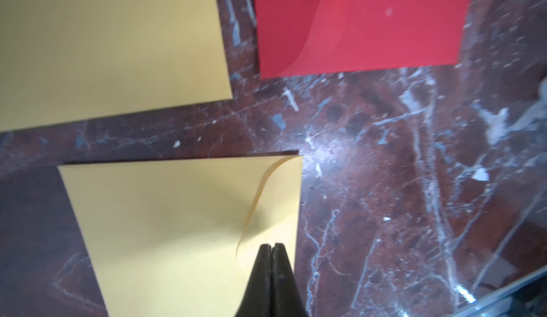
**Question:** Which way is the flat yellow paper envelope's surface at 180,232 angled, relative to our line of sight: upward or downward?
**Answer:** downward

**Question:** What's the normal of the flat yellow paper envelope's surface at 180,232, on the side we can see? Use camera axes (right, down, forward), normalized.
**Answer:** x=0.19, y=0.36, z=-0.91

